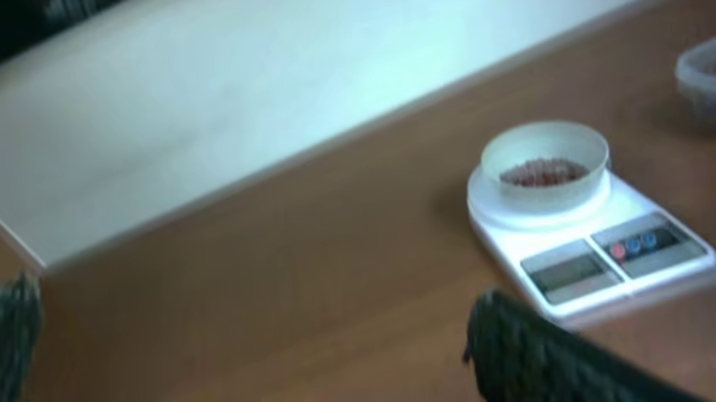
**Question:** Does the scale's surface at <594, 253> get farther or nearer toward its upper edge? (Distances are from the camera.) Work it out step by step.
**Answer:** Normal (right, down, forward): x=-0.27, y=-0.67, z=-0.69
Result: farther

